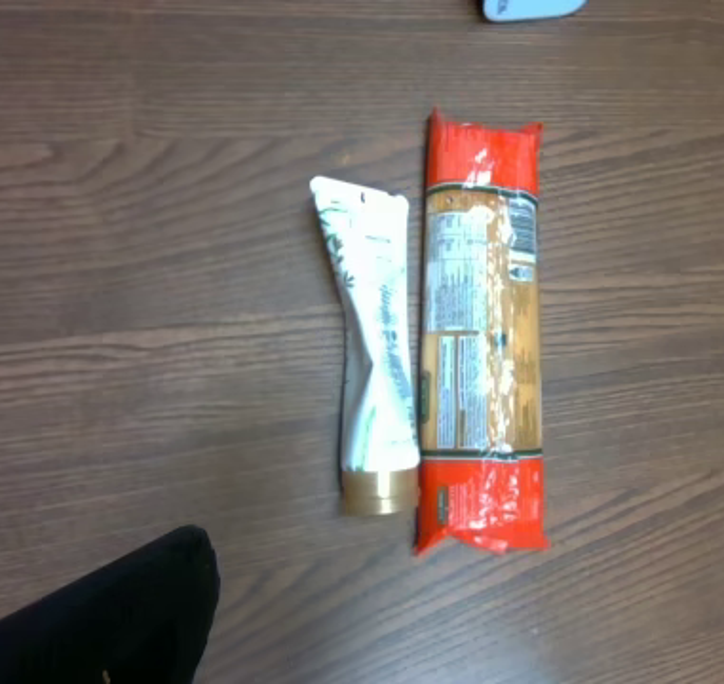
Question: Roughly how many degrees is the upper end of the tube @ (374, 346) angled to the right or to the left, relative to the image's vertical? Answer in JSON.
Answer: {"direction": "left", "degrees": 4}

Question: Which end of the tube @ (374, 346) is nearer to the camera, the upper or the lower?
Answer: lower

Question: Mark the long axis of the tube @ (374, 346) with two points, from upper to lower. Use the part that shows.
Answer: (363, 177) and (386, 513)

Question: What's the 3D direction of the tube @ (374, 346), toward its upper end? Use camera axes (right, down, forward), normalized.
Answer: (-0.07, -0.99, 0.14)

